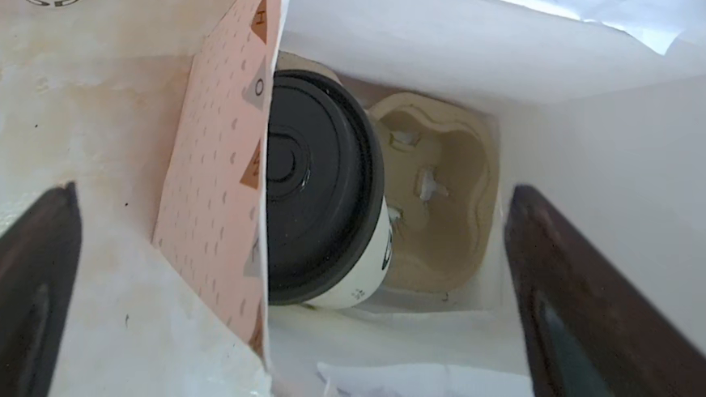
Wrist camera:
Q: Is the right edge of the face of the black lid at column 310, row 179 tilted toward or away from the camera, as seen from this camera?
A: Away
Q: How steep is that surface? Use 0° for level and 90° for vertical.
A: 6 degrees
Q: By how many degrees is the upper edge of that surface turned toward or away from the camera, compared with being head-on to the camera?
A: 5 degrees toward
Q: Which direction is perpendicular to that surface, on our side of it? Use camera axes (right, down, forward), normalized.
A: x=0.40, y=0.10, z=-0.91
